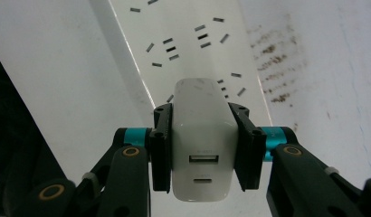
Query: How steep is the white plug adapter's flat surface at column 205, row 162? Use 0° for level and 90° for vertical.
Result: 8 degrees
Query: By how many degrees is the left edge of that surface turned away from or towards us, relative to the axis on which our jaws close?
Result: towards by 1 degree
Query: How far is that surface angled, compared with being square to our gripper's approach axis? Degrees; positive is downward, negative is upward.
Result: 3
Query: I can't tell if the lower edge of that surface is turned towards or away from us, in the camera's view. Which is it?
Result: away
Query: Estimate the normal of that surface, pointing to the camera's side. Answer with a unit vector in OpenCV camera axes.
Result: (0.05, 0.35, -0.93)
